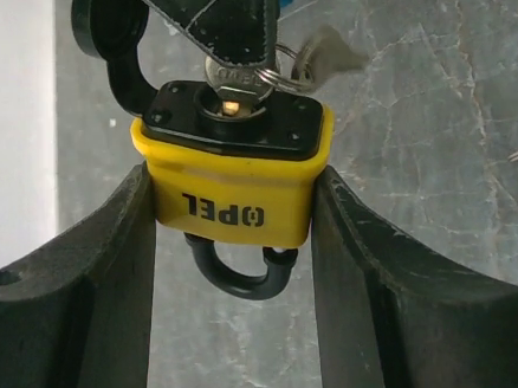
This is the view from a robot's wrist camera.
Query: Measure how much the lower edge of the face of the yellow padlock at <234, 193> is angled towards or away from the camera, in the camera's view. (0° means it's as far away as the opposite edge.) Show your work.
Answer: Normal (right, down, forward): x=-0.20, y=0.74, z=-0.64
Result: 49 degrees away.
